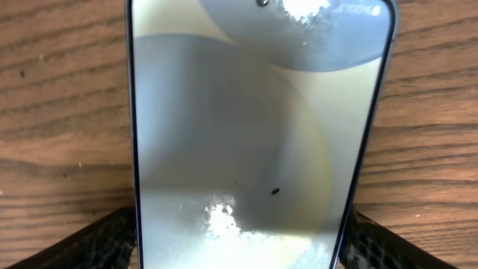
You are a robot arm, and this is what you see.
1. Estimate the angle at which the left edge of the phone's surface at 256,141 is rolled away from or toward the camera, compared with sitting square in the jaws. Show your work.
Normal (right, down, forward): (0.01, 0.29, -0.96)
Line between the fingertips: (1.00, 0.01, 0.00)
Result: Toward the camera by 1 degree.
